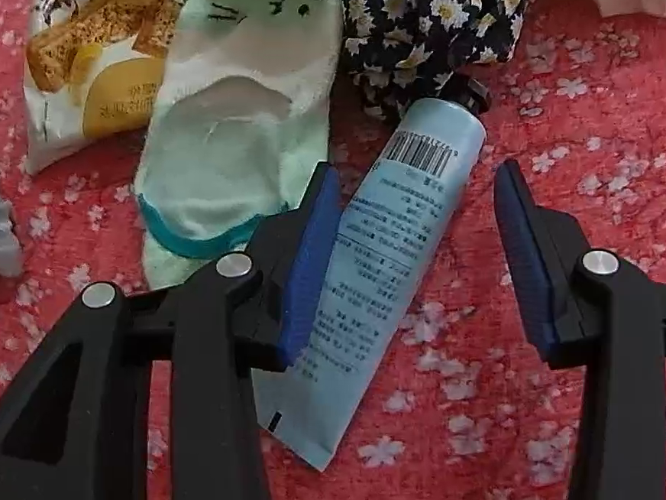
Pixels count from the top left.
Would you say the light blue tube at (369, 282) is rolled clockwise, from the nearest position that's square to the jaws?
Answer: yes
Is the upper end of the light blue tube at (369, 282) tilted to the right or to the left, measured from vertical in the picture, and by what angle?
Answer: right by 25 degrees
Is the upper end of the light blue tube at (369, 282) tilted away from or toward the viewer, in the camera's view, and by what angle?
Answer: away by 2 degrees
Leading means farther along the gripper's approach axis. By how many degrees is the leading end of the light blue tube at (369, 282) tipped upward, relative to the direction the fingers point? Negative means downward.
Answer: 44
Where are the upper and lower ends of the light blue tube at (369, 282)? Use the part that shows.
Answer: (449, 101) and (286, 456)
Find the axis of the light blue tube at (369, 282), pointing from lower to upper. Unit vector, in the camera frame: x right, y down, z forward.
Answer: x=0.43, y=-0.90, z=0.06
